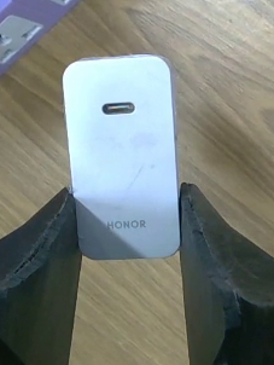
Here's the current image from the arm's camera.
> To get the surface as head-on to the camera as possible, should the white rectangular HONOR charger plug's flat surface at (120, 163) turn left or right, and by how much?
turn it right by 4 degrees
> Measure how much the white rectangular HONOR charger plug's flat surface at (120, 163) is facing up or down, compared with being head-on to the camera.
down by 12 degrees
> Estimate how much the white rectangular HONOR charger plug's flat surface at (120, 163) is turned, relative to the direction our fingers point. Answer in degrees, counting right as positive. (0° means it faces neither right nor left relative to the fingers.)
-1
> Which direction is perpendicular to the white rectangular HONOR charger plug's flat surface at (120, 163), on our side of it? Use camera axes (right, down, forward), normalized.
[-0.04, 0.24, -0.97]
